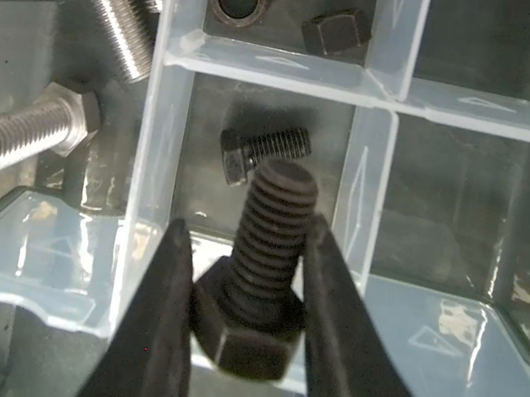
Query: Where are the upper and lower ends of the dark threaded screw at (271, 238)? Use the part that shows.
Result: (295, 162) and (244, 324)
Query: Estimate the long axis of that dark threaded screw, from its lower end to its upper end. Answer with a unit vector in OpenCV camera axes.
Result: x=0.34, y=-0.89, z=-0.30
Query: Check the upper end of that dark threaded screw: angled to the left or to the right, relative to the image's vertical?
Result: right
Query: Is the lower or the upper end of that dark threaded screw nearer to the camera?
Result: upper
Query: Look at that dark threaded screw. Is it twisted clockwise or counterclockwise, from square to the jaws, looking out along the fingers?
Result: CW
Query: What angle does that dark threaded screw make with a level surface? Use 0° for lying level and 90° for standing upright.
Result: 6°
